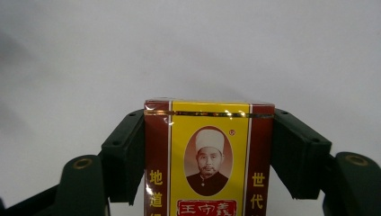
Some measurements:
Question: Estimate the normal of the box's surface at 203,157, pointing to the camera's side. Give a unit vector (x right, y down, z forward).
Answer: x=0.01, y=0.08, z=-1.00

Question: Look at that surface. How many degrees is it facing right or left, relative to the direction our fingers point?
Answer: 0 degrees.

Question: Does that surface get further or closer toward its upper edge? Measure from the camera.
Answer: Closer.

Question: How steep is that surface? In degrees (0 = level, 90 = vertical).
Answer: 20 degrees.

